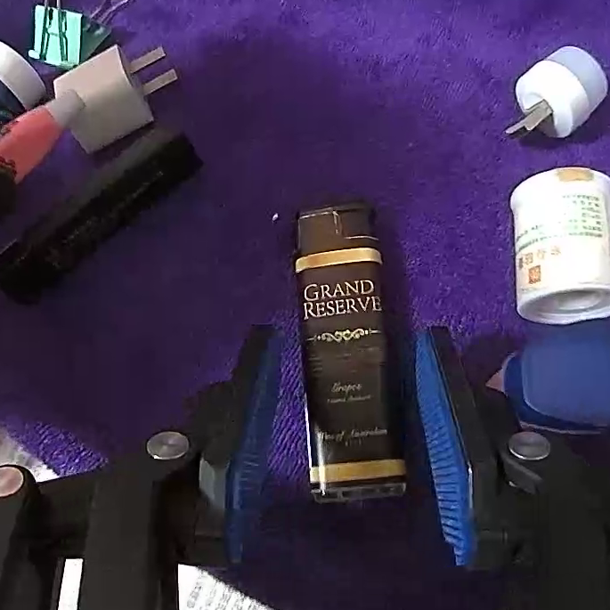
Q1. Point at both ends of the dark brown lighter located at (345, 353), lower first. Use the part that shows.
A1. (356, 500) and (335, 204)

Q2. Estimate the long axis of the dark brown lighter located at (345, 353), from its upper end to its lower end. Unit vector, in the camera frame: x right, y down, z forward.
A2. (0.04, 0.95, -0.32)

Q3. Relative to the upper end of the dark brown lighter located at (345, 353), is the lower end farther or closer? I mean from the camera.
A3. Closer

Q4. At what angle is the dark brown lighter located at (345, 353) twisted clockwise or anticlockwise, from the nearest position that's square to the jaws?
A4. Anticlockwise by 6°

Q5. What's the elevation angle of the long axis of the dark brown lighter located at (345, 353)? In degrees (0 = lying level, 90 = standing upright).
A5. 2°

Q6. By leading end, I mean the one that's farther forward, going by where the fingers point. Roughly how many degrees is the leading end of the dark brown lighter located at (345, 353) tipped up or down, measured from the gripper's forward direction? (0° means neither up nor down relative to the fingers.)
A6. Up by 46°

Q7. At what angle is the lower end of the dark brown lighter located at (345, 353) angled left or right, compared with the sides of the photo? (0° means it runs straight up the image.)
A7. Right by 4°

